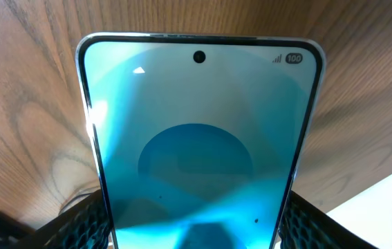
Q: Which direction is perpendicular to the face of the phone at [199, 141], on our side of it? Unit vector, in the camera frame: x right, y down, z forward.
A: x=-0.01, y=0.42, z=-0.91
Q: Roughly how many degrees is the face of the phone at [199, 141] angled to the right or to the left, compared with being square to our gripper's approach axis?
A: Left by 1°
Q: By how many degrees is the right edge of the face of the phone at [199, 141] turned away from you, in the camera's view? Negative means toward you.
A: 0
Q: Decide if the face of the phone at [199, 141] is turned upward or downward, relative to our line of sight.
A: Down
